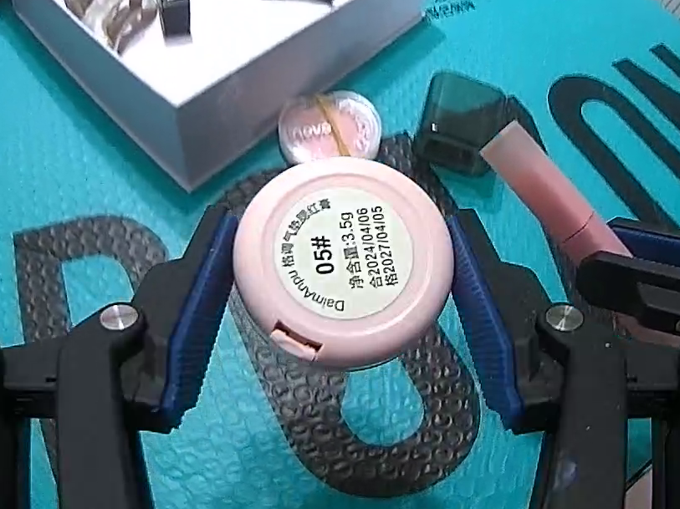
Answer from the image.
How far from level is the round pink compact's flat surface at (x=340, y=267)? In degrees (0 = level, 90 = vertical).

11°.

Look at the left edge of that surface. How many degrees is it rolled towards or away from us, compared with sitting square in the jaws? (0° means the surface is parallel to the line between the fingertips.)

Towards by 3°.

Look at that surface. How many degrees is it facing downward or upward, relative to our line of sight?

Up by 16°.

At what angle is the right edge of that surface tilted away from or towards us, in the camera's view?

Away by 5°.

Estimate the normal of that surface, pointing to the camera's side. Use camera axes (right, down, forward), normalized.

[0.08, -0.29, -0.95]

